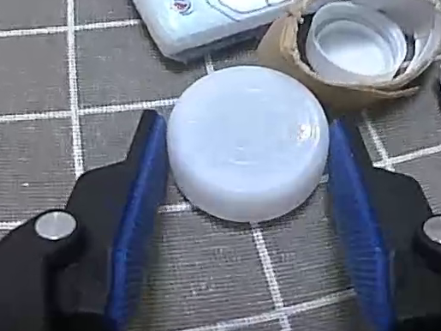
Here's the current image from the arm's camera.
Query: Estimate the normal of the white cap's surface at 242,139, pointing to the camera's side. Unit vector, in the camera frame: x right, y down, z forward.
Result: (-0.02, -0.33, -0.94)
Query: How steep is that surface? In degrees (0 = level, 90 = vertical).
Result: 11 degrees.
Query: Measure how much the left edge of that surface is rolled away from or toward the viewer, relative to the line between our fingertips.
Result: 0 degrees.
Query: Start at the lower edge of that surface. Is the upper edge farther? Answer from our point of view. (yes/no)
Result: Yes.
